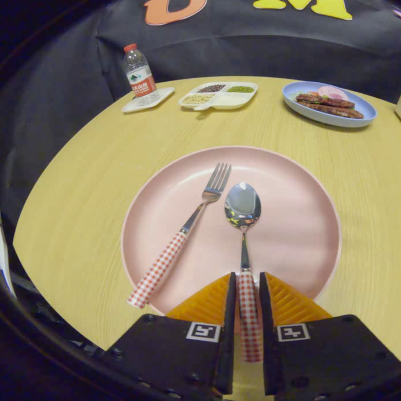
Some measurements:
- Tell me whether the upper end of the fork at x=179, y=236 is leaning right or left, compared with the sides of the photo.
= right
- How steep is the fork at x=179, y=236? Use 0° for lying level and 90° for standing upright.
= 11 degrees
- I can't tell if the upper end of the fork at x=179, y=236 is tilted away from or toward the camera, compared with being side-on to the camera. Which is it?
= away from the camera
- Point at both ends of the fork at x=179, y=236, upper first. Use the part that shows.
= x=232, y=166 and x=136, y=307
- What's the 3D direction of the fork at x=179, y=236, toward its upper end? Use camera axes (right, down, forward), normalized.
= [0.48, -0.71, 0.51]
